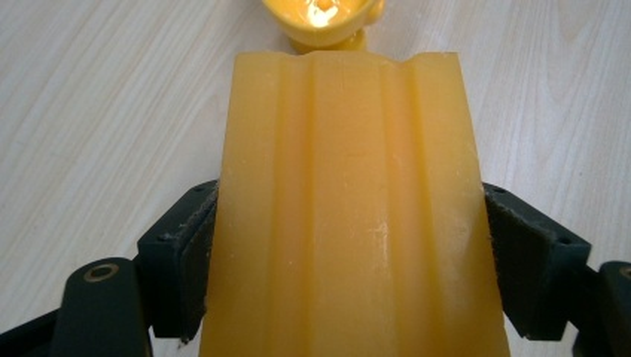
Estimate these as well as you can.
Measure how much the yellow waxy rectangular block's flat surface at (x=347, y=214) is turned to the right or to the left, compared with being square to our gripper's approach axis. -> Left by 1 deg
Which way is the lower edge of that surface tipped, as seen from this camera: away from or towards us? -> Towards
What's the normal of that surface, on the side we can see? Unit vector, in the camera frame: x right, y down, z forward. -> [-0.02, -0.31, -0.95]
